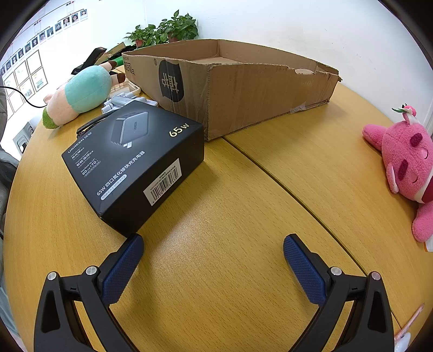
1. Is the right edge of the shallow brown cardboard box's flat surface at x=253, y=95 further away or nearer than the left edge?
further away
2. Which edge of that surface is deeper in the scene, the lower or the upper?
lower
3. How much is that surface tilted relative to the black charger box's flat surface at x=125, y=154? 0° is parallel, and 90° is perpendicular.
87 degrees
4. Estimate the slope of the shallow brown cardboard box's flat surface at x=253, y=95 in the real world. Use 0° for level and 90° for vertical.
83 degrees
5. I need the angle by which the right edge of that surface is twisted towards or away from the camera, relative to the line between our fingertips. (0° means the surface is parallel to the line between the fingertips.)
34 degrees away
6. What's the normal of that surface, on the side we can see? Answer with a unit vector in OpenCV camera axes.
(0.56, 0.72, -0.41)
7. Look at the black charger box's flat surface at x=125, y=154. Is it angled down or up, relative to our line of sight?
up
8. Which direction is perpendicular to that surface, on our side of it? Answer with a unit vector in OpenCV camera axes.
(0.04, -0.58, -0.81)
